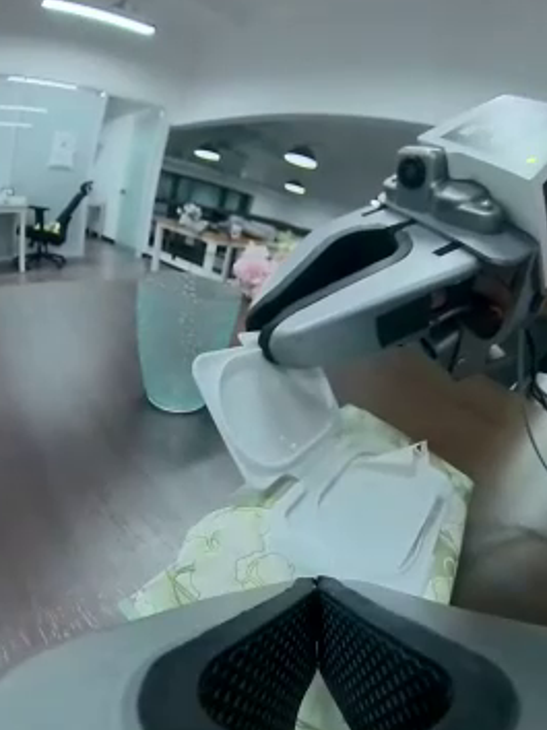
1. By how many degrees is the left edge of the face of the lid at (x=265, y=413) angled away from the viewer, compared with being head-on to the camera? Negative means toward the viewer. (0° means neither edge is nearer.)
-30
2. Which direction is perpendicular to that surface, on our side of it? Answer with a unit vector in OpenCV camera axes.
[0.52, -0.19, -0.83]
